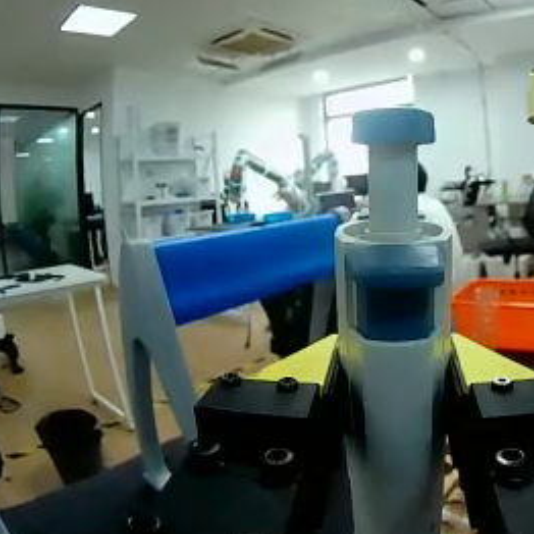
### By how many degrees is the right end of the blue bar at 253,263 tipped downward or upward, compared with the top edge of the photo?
14° upward

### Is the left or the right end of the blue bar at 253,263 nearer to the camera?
The left end

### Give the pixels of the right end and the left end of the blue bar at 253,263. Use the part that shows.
344,241 and 163,284

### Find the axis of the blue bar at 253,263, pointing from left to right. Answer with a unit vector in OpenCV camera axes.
(0.70, -0.19, 0.69)

